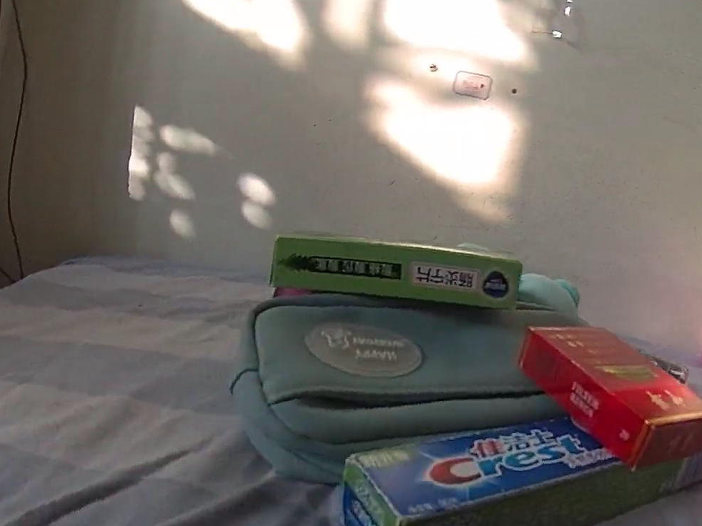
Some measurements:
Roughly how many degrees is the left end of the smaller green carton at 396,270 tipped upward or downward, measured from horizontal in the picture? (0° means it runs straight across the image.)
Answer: upward by 7 deg
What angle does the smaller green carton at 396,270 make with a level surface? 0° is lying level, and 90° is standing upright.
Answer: 1 deg
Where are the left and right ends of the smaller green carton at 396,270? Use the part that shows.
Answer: 272,258 and 519,288
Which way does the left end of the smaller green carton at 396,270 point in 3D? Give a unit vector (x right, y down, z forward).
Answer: [-0.99, -0.12, -0.01]
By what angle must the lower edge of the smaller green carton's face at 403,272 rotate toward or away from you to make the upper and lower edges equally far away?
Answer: turn it toward me by 2 deg
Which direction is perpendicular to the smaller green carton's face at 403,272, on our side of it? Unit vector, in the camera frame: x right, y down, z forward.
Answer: [0.01, 0.02, -1.00]
